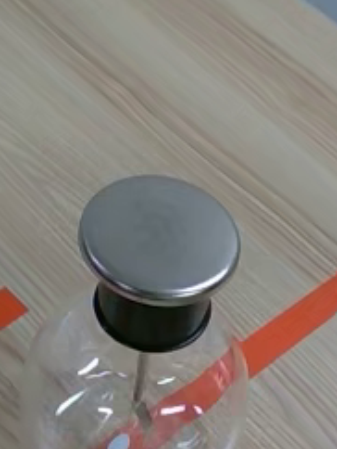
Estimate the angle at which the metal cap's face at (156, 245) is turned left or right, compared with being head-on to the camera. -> 8 deg right
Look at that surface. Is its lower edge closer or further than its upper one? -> Closer
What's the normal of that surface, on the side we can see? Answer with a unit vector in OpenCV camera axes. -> [0.11, -0.66, -0.74]
